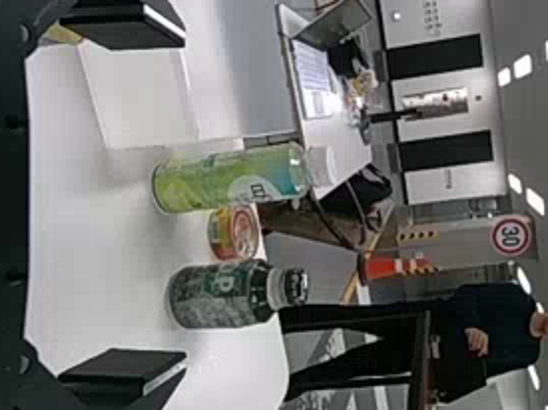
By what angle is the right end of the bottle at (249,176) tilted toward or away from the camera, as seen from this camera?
21° toward the camera
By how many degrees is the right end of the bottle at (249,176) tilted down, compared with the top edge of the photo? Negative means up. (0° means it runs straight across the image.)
-9
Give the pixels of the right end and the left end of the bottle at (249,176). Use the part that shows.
(335,164) and (153,191)
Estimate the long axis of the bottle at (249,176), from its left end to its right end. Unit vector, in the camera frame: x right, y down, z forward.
x=0.94, y=-0.14, z=-0.31
